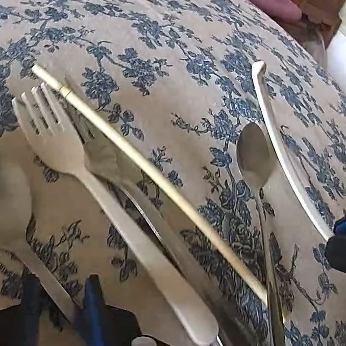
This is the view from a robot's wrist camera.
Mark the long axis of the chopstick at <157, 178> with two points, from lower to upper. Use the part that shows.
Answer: <268, 301> and <33, 65>
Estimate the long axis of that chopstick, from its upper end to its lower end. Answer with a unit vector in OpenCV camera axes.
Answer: (0.71, 0.70, -0.02)
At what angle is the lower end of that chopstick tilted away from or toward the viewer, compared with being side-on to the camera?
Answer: Toward by 3°
